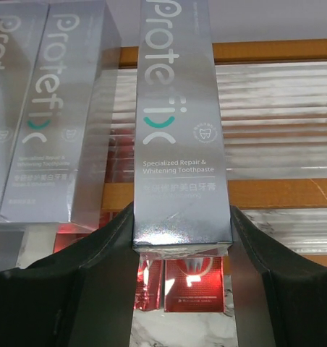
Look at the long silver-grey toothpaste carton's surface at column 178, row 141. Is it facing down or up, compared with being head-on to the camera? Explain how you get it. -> Normal (right, down, forward): x=-0.08, y=-0.40, z=-0.91
Result: Up
